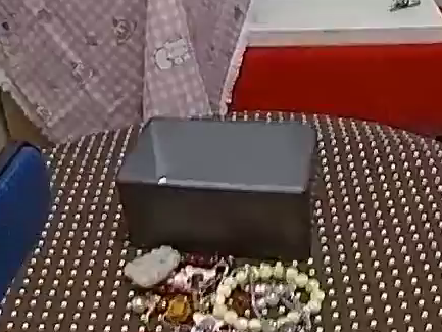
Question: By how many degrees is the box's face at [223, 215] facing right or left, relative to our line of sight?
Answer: 14 degrees left

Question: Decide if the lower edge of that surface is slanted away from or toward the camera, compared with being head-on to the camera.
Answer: Away

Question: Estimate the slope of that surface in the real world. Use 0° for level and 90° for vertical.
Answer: 89 degrees

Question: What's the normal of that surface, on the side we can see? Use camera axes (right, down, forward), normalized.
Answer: (-0.19, 0.55, -0.81)

